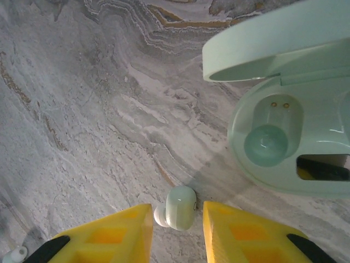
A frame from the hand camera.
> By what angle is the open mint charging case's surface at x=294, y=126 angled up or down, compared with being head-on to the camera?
3 degrees down
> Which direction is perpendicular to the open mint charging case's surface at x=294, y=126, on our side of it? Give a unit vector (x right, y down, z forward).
[-0.49, 0.07, -0.87]
